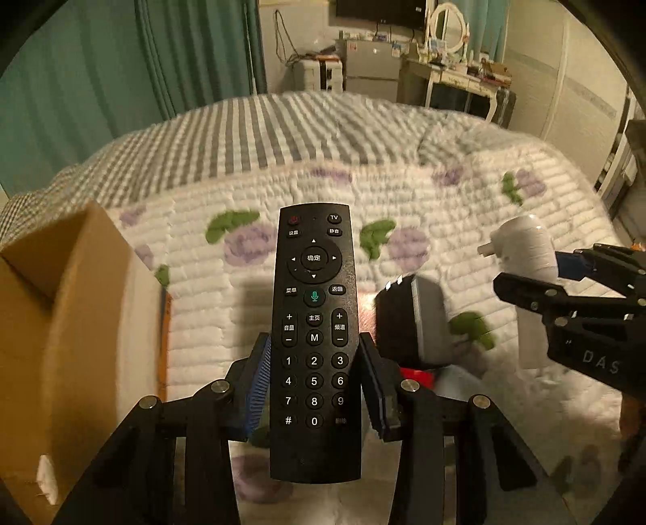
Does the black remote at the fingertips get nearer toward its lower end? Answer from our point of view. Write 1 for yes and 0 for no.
1
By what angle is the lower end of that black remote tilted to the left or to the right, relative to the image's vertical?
0 deg
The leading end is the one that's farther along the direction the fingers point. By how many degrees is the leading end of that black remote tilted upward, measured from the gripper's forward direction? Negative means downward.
49
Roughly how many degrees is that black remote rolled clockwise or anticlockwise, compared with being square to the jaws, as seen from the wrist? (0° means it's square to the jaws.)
0 deg
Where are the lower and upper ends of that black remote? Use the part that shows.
(x=316, y=483) and (x=313, y=203)
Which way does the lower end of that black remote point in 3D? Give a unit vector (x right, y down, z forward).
(0.02, 0.88, -0.48)
